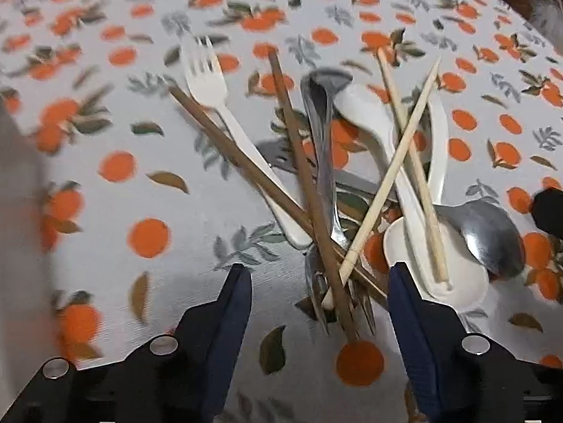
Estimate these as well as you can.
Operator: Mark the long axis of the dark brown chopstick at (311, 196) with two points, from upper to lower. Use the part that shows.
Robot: (270, 50) and (353, 341)
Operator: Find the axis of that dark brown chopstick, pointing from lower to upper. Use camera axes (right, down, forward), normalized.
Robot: [-0.18, -0.81, 0.55]
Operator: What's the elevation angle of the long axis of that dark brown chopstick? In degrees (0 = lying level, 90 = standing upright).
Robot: 4 degrees.
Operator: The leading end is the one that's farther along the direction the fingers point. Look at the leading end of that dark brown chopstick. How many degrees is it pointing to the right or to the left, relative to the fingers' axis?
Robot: 17 degrees to the left.
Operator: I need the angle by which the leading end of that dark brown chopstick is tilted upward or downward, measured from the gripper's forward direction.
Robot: 36 degrees upward.
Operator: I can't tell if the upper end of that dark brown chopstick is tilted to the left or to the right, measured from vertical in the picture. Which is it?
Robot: To the left.
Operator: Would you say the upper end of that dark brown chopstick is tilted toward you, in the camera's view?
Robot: No.
